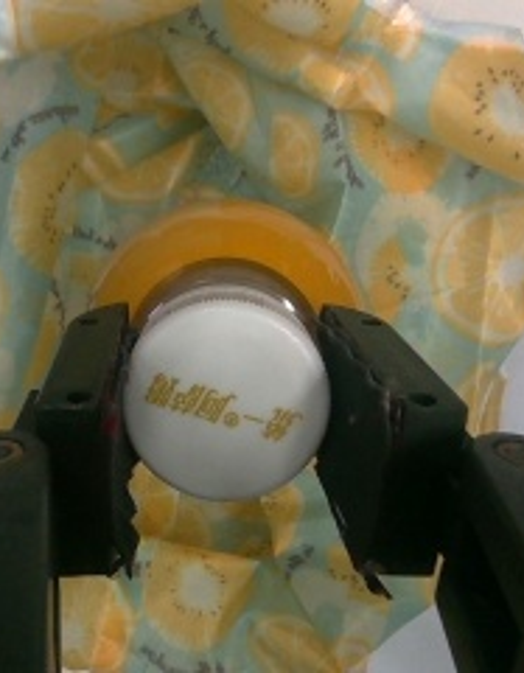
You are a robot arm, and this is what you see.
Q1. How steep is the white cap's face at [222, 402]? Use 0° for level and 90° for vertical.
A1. 6 degrees

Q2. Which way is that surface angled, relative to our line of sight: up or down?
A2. down

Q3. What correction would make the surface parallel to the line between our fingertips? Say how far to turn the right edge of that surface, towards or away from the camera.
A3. turn it 3 degrees away from the camera

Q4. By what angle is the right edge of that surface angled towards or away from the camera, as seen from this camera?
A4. 2 degrees away

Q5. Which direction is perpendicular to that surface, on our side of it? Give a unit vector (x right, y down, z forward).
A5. x=0.10, y=0.23, z=-0.97

